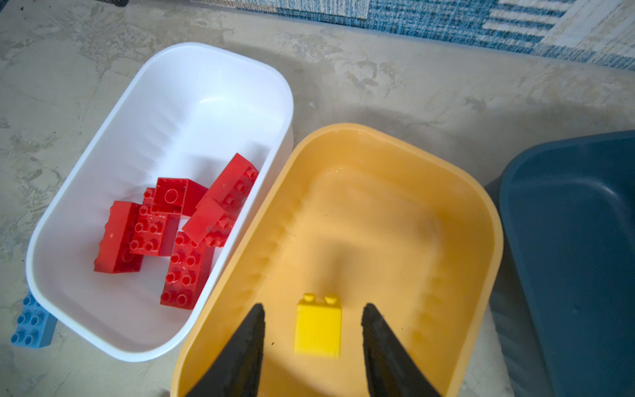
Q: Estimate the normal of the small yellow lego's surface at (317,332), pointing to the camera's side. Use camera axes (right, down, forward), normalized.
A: (-0.06, -0.28, -0.96)
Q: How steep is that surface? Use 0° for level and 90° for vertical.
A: 1°
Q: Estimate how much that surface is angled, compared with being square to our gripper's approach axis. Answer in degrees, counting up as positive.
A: 44
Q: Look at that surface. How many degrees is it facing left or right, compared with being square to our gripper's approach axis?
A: Left by 7°
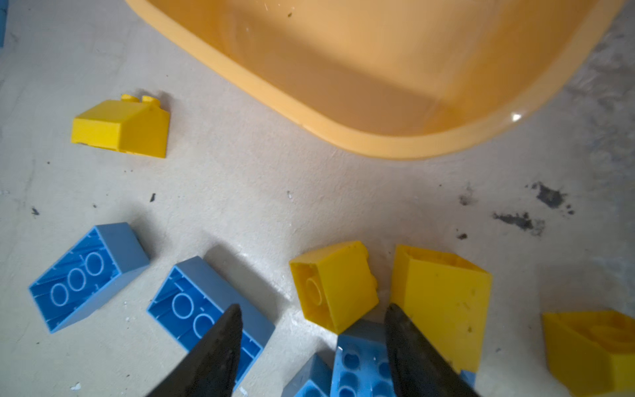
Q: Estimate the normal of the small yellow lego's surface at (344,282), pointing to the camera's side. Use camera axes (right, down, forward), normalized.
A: (0.49, -0.19, -0.85)
